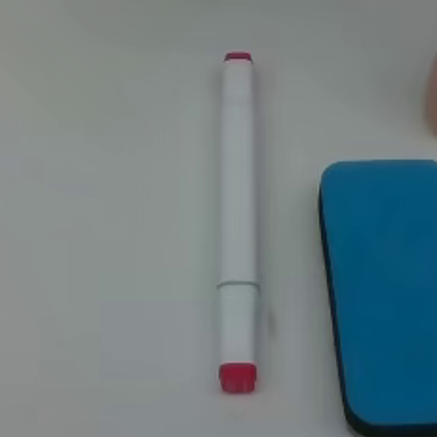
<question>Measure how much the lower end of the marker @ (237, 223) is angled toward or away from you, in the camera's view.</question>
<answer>39 deg toward</answer>
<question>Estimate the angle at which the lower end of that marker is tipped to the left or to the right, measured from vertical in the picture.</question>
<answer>0 deg</answer>
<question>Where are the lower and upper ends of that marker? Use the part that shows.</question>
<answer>(239, 392) and (236, 54)</answer>
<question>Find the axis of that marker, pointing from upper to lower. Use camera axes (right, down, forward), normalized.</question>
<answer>(-0.01, 0.79, -0.61)</answer>
